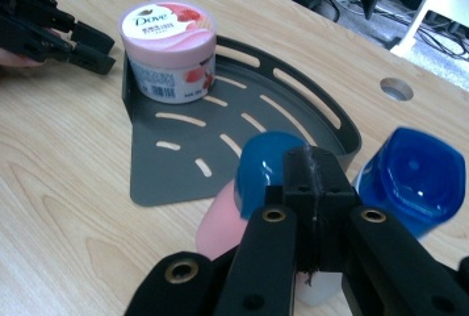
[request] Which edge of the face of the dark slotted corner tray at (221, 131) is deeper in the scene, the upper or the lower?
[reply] The upper edge.
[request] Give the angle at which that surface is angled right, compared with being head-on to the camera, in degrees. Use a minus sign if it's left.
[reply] 0
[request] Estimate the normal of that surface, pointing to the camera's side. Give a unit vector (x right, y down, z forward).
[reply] x=0.03, y=-0.58, z=-0.82
